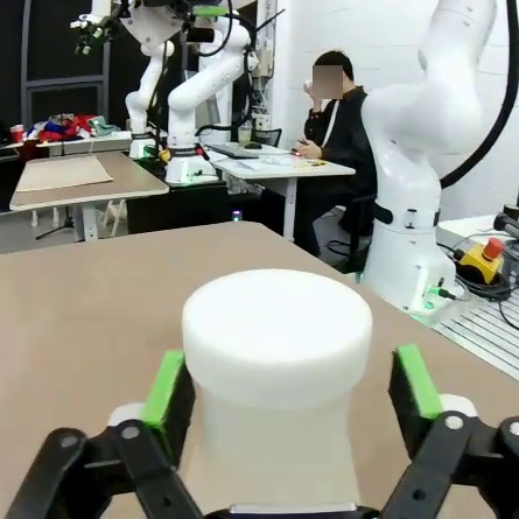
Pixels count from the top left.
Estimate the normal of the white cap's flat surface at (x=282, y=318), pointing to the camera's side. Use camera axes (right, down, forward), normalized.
(0.04, -0.92, -0.40)
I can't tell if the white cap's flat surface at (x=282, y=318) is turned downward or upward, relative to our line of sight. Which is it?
Up.
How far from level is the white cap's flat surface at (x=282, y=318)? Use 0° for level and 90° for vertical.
2 degrees.
